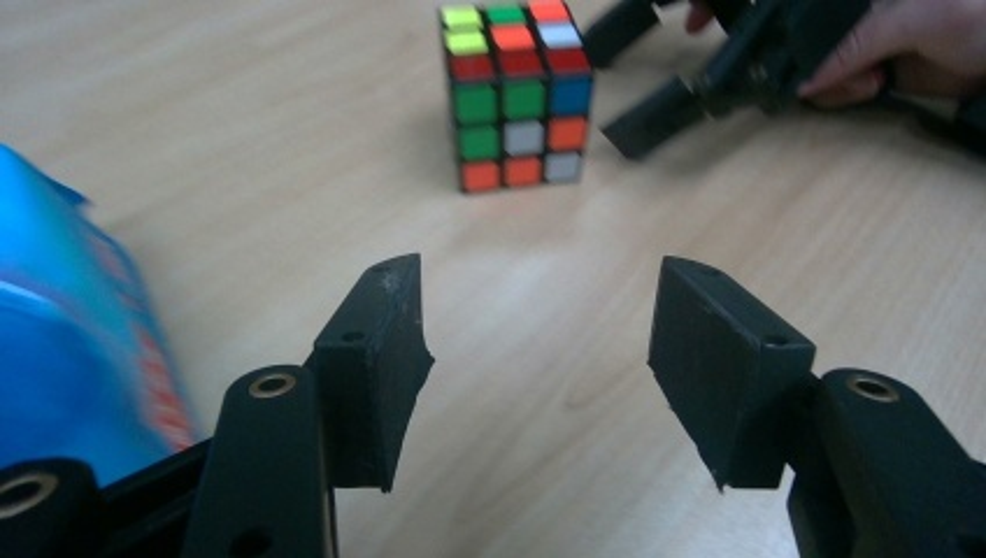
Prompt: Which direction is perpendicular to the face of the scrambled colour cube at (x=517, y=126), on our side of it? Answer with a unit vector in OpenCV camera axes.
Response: (0.15, 0.79, -0.60)

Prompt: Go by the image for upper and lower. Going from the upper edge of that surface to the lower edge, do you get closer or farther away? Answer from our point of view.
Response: Farther away.

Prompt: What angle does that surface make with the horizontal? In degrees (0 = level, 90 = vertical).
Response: 88°.

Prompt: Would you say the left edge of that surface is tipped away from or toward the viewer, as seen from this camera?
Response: Toward.

